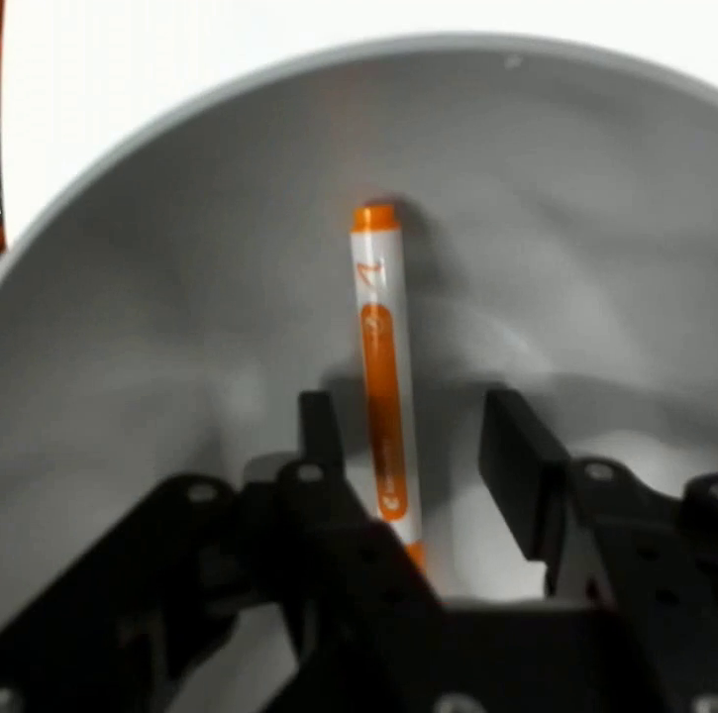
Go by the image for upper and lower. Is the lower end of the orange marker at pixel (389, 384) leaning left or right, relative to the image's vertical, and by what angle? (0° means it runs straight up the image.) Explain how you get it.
Ends: lower (405, 568); upper (373, 204)
Result: 5 degrees right
